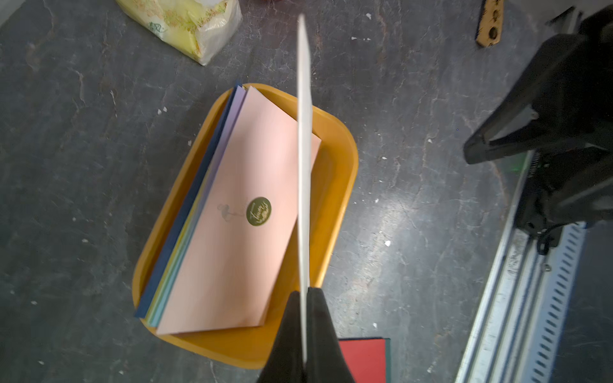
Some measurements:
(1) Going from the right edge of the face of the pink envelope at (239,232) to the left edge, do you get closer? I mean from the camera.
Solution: yes
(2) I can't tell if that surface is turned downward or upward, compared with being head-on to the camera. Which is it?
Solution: down
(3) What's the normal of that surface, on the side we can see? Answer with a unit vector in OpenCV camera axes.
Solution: x=0.62, y=0.14, z=-0.77
